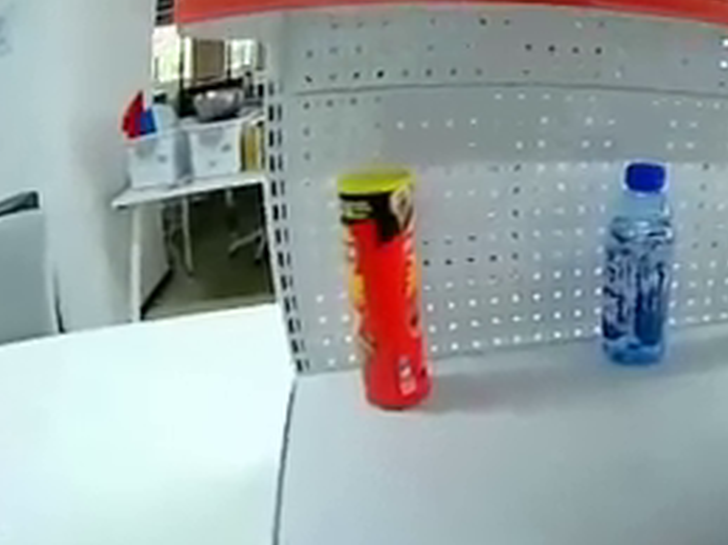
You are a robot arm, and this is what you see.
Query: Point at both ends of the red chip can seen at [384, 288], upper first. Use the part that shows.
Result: [376, 168] and [402, 408]
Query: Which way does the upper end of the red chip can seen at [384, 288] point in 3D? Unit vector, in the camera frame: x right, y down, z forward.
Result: [-0.12, -0.93, -0.34]
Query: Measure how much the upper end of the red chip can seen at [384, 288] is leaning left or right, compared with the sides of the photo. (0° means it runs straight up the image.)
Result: Left by 6 degrees.
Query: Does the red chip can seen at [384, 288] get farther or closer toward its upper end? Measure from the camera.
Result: Closer.
